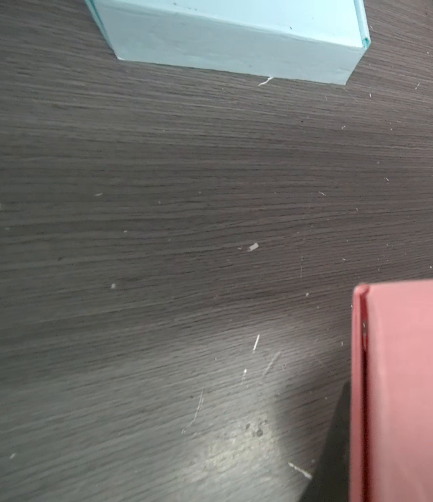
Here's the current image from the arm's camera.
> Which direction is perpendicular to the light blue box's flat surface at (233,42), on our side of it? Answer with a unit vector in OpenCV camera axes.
(0.17, 0.98, -0.12)
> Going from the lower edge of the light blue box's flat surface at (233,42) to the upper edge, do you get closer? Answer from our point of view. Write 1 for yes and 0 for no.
1
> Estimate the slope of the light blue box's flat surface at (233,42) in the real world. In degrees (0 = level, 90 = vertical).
88 degrees
